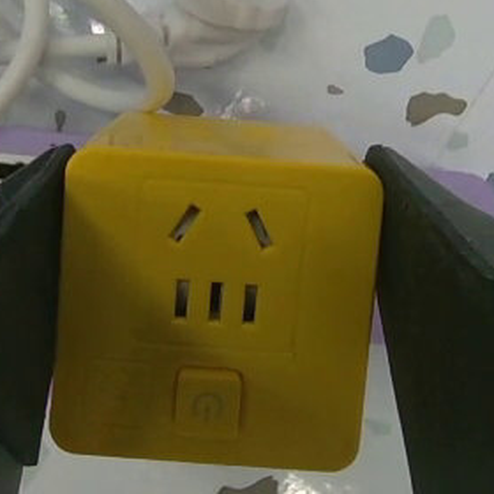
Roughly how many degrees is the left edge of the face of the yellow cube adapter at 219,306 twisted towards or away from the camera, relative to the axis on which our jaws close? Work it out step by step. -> Normal (right, down, forward): (0.02, 0.21, -0.98)
Line between the fingertips: (1.00, 0.00, 0.03)
Result: 0 degrees
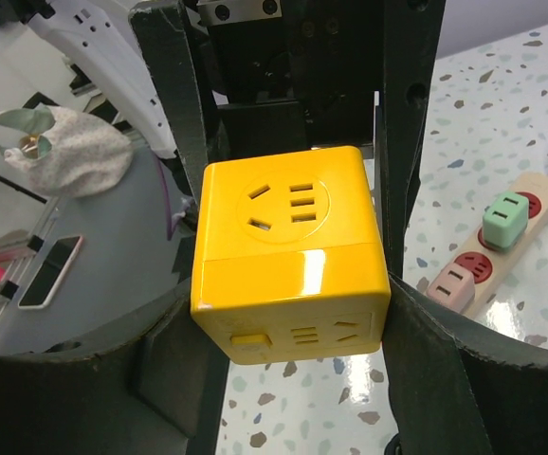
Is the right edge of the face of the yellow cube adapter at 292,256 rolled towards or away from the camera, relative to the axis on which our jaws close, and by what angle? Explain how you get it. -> Normal (right, down, forward): (-0.18, -0.56, -0.81)
Line between the fingertips: (1.00, 0.00, -0.07)
Result: towards by 7 degrees
